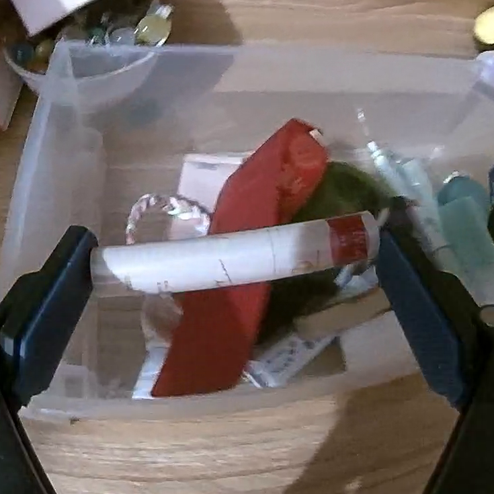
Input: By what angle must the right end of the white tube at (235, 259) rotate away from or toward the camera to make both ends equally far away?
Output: Turn it toward the camera by 6 deg
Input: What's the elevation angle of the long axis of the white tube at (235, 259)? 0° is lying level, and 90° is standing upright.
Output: 5 deg
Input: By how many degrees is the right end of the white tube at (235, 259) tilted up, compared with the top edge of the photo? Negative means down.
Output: 8
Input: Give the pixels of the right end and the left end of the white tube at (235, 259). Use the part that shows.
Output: (379, 234) and (91, 274)
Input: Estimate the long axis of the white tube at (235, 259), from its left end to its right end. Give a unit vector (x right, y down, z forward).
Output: x=0.98, y=-0.14, z=0.12
